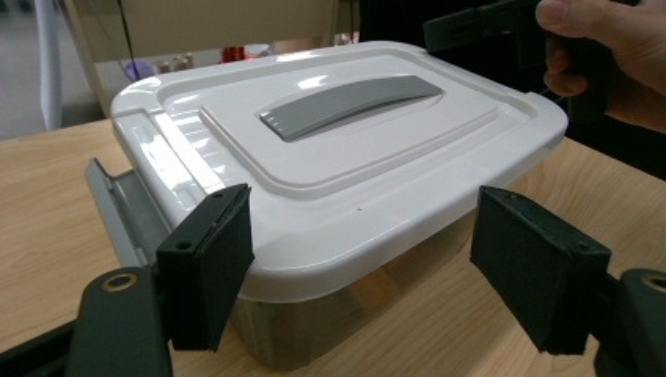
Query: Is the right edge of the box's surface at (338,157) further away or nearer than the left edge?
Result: Further away.
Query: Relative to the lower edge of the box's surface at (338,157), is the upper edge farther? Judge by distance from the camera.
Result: Yes.
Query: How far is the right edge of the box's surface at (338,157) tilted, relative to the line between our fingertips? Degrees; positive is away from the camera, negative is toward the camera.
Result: 4
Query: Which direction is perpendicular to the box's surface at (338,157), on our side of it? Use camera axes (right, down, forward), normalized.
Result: [0.07, -0.77, -0.63]
